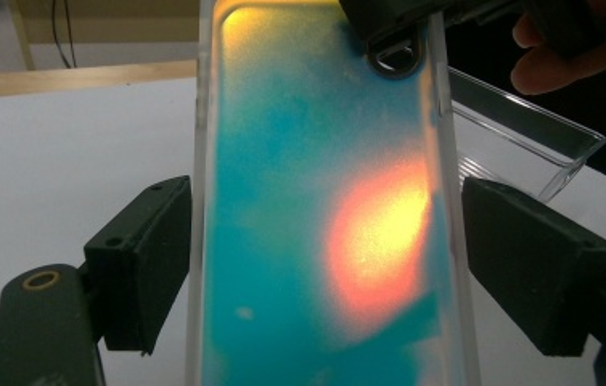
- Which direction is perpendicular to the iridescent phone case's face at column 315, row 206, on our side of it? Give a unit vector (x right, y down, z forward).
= x=0.02, y=-0.24, z=-0.97
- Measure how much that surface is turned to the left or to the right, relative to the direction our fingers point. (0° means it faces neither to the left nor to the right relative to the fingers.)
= 1° left
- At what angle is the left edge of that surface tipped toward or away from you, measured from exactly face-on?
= 3° toward
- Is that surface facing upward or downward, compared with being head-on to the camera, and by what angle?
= 12° up
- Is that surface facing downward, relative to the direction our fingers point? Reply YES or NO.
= NO
